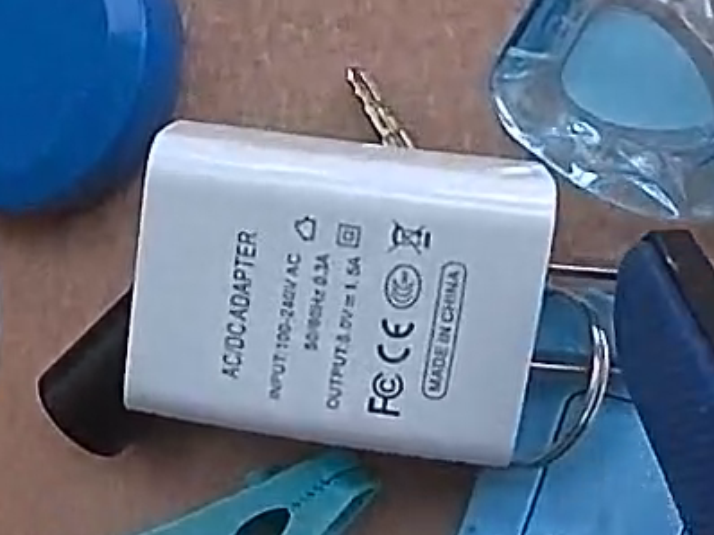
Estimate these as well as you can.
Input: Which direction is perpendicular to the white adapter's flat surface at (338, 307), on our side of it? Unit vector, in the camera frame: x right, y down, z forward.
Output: [-0.04, 0.24, -0.97]
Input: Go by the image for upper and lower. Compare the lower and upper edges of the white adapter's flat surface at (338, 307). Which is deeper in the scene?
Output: Lower.
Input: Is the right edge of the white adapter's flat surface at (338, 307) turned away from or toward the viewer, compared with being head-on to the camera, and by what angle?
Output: Toward by 4 degrees.
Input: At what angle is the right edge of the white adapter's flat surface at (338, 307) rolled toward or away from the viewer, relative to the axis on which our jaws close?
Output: Toward by 6 degrees.
